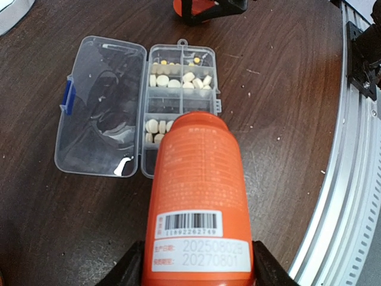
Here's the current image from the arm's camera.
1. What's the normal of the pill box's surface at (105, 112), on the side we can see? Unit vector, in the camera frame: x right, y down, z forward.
x=0.09, y=-0.25, z=-0.96
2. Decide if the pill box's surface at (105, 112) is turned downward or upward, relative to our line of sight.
upward
